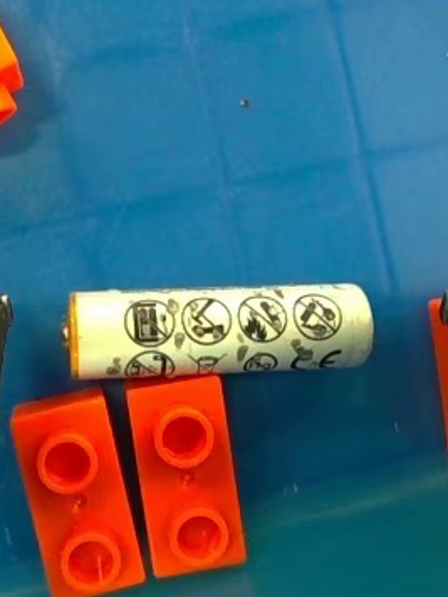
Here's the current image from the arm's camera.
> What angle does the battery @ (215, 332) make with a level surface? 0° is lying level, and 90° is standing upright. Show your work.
Ends: right (373, 326); left (64, 337)
Axis, left to right (right, down, forward): (0.95, -0.03, 0.30)
Up: (0.27, 0.04, -0.96)
Result: 2°.
